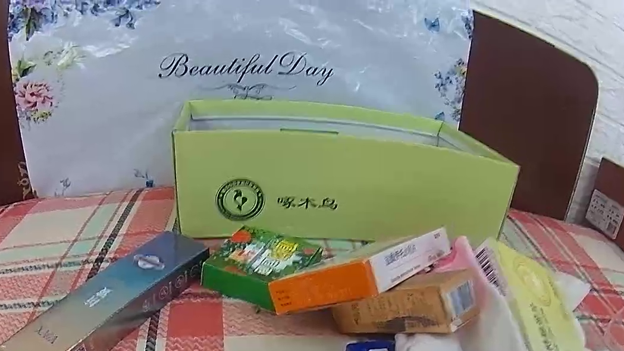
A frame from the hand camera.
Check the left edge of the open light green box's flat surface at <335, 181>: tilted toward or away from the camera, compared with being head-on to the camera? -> toward
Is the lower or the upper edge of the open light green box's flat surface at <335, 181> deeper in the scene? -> lower
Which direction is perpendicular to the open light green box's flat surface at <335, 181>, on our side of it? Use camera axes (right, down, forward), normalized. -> x=0.18, y=0.34, z=-0.92
